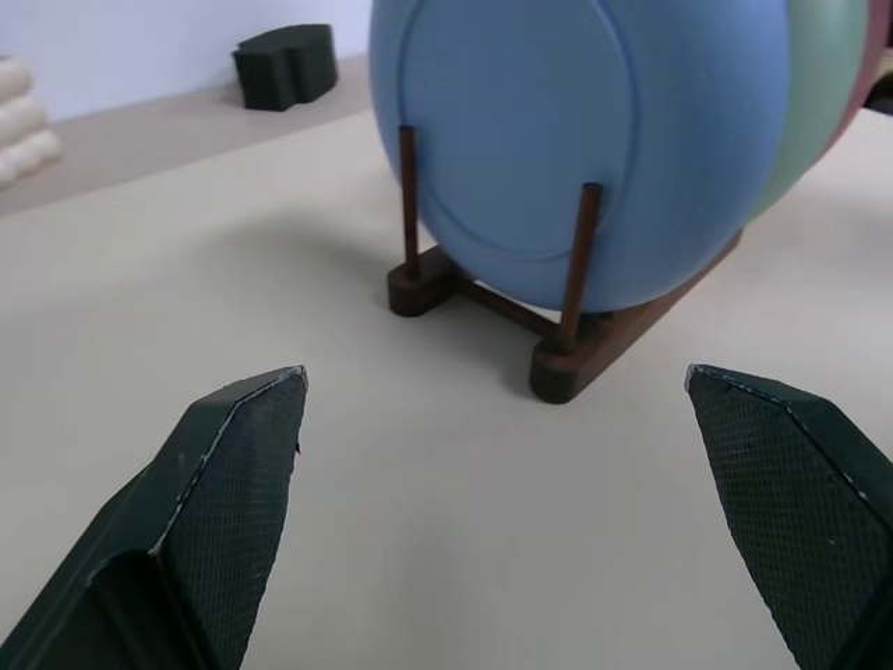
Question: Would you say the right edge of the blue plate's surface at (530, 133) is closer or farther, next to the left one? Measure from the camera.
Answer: closer

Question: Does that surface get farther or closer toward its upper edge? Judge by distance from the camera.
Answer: closer

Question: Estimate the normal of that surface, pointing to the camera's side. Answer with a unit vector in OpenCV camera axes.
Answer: (-0.68, 0.47, -0.56)

